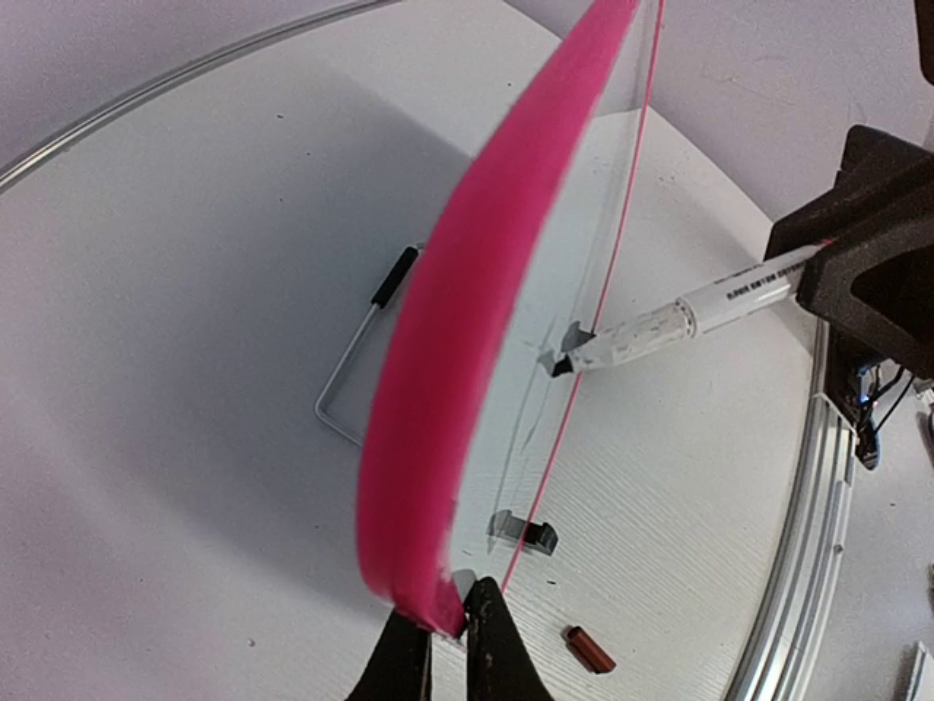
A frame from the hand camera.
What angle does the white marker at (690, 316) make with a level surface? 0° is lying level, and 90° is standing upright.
31°
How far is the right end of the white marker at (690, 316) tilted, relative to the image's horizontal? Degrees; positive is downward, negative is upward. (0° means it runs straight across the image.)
-23
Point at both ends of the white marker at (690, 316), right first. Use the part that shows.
(827, 256) and (552, 372)
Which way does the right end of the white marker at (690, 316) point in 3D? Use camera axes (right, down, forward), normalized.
[0.93, -0.36, -0.05]
